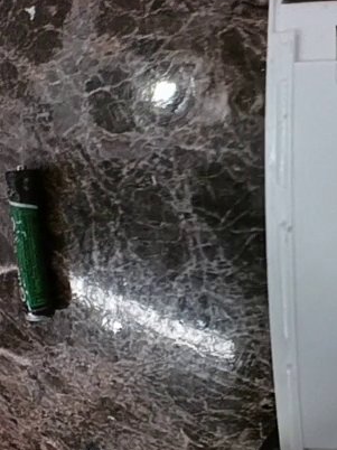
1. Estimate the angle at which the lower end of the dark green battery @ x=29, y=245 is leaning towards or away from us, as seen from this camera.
Away by 6 deg
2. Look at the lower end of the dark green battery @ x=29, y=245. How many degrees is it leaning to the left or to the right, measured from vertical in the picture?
Right by 6 deg
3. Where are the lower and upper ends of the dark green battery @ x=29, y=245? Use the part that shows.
x=41, y=320 and x=25, y=169
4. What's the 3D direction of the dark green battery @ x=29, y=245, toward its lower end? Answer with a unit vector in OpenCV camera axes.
x=0.06, y=0.99, z=0.08
